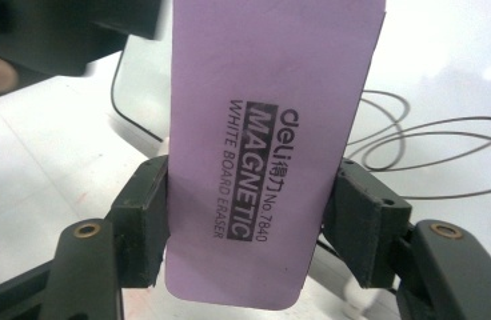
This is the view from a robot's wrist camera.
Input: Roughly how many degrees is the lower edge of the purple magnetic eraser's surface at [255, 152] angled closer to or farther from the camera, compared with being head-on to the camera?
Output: 18 degrees farther from the camera
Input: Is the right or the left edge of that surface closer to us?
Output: The left edge
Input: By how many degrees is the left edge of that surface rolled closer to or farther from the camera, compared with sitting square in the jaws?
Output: 2 degrees closer to the camera
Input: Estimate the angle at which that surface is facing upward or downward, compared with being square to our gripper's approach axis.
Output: 1 degree downward
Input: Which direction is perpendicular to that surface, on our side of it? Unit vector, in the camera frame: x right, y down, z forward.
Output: (0.12, 0.33, -0.94)
